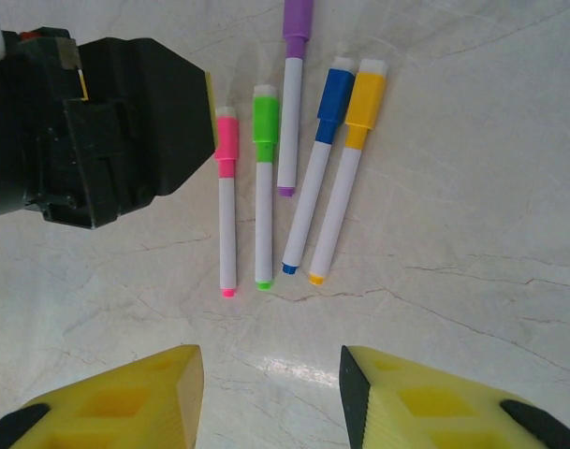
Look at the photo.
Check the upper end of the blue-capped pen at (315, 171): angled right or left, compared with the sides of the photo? right
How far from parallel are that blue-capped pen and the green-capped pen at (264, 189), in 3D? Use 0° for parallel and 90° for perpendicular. 13 degrees
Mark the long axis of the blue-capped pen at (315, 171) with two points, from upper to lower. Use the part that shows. (346, 58) and (287, 273)
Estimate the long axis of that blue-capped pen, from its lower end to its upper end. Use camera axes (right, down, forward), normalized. [0.24, -0.93, -0.27]
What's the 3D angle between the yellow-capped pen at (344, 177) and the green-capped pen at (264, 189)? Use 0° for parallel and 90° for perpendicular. 12 degrees
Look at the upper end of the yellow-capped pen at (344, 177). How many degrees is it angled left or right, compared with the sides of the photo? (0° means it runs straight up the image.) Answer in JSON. {"direction": "right", "degrees": 15}
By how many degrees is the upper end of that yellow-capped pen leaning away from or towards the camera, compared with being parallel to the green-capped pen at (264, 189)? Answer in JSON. {"direction": "none", "degrees": 0}
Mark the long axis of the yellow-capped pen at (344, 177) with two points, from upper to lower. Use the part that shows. (377, 60) and (315, 284)
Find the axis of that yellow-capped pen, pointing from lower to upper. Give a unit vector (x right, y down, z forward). [0.23, -0.94, -0.25]
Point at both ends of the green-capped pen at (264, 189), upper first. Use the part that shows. (266, 85) and (263, 289)
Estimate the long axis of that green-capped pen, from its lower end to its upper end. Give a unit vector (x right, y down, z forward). [0.03, -0.98, -0.22]
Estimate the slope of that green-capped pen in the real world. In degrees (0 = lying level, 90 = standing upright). 6 degrees
